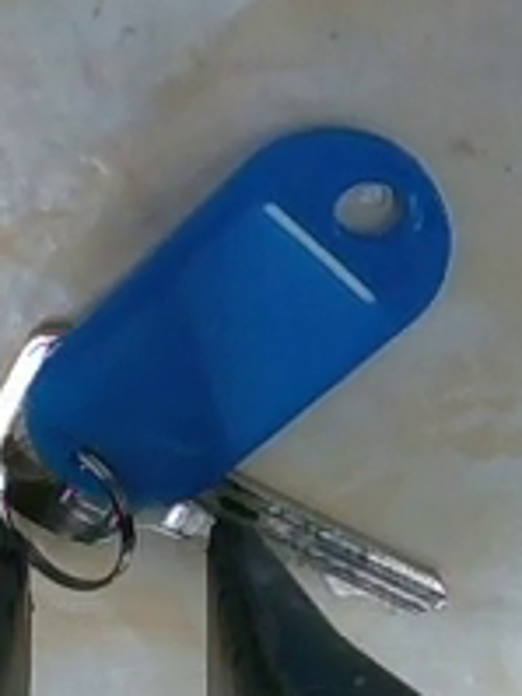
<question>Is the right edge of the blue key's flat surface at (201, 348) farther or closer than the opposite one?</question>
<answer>Closer</answer>
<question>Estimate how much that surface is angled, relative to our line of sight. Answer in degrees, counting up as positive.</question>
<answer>-28</answer>
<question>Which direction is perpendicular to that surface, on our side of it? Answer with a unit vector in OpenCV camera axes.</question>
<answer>[-0.09, 0.47, -0.88]</answer>
